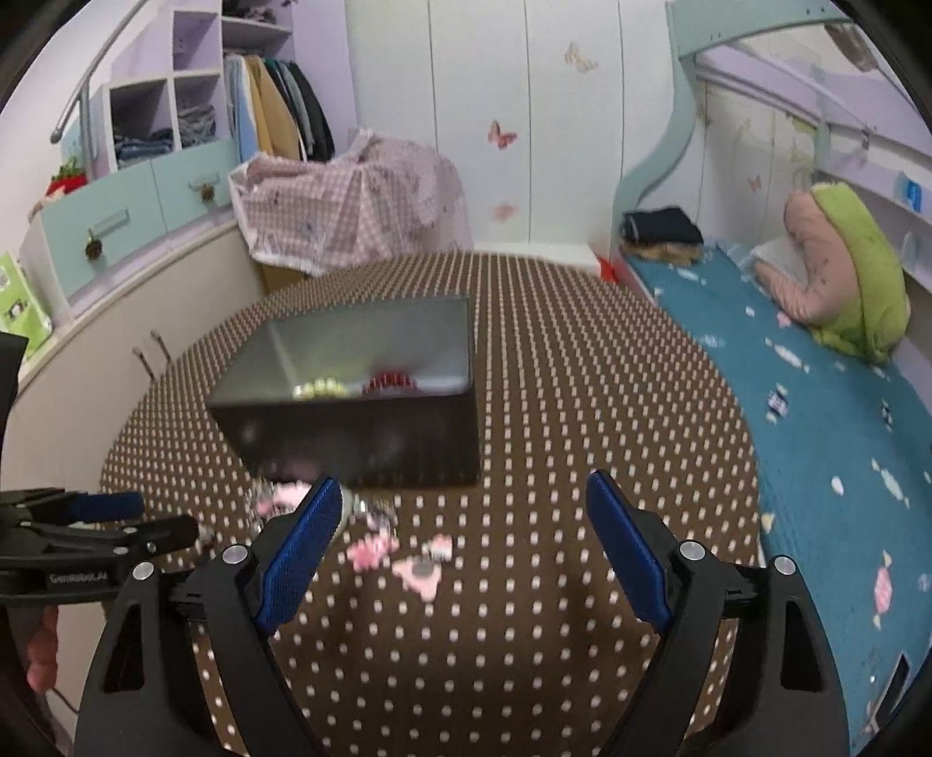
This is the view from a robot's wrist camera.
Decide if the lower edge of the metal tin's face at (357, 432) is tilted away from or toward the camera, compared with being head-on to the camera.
Away.
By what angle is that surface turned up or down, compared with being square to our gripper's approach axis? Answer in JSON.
{"direction": "down", "degrees": 23}
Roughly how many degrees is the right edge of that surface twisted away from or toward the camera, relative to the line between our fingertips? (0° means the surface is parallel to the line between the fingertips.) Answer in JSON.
{"direction": "none", "degrees": 0}
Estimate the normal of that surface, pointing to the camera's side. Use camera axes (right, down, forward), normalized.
[0.01, 0.59, -0.80]
